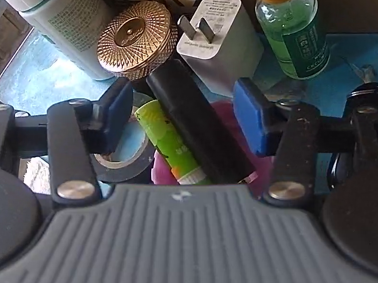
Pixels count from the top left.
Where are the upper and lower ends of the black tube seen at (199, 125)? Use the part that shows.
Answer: (161, 64) and (239, 184)
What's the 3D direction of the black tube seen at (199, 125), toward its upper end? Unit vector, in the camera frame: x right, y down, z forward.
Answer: x=-0.52, y=-0.84, z=0.16
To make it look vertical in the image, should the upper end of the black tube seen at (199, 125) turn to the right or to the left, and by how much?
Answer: Turn it to the right by 33°.
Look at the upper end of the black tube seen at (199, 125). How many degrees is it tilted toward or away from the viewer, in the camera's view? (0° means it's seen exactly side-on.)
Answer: Away from the viewer by 11°.
